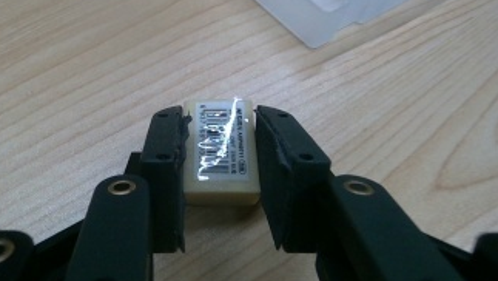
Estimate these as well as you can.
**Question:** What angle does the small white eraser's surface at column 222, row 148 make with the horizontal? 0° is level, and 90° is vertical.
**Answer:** 2°.

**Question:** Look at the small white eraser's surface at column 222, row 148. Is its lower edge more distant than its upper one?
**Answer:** No.

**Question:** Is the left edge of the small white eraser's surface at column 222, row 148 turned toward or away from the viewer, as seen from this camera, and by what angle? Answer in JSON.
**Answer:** {"direction": "toward", "degrees": 4}

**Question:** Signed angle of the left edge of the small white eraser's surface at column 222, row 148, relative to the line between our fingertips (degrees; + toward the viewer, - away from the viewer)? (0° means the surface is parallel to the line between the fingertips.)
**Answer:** -2

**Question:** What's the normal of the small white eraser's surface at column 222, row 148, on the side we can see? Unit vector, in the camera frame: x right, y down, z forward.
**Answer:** x=0.13, y=-0.44, z=-0.89

